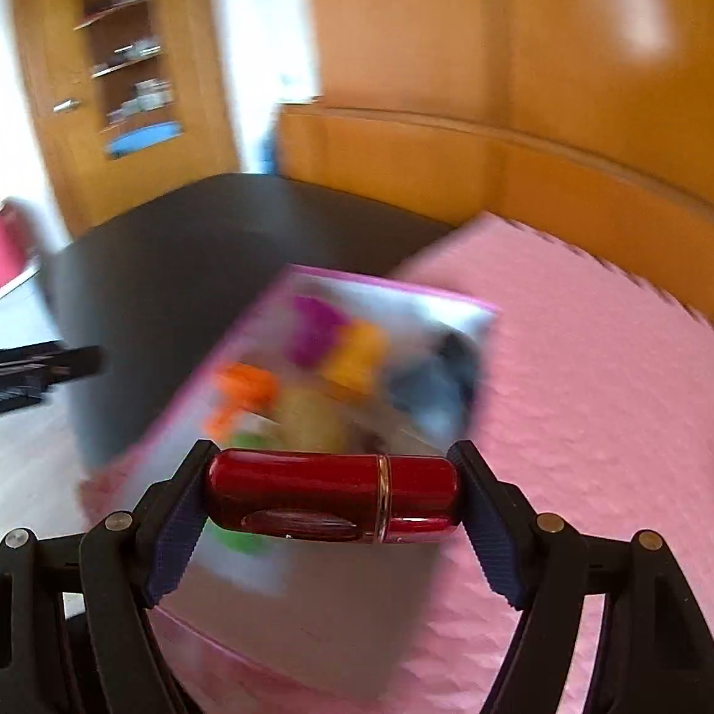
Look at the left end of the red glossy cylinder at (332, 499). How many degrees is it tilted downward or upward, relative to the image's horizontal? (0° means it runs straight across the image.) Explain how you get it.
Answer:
Ends: left (205, 490); right (459, 496)
Result: 1° upward
